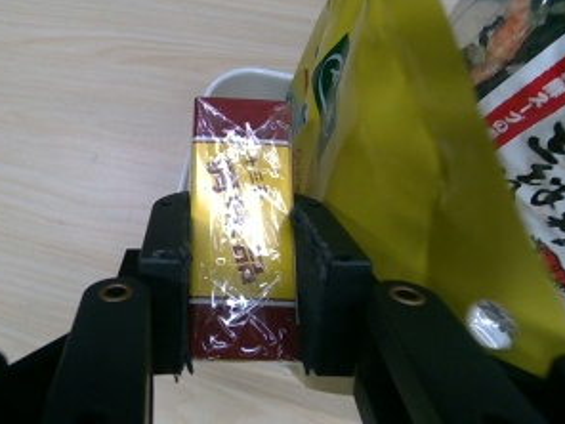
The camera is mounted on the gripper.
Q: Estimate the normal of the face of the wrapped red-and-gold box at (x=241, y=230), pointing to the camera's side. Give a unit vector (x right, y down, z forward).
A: [0.18, -0.22, -0.96]
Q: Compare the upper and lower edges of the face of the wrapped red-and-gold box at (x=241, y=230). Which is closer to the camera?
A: the lower edge
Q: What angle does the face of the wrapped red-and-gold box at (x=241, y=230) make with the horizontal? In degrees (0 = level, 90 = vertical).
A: 4°
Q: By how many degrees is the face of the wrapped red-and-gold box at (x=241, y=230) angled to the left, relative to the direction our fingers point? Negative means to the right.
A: 2
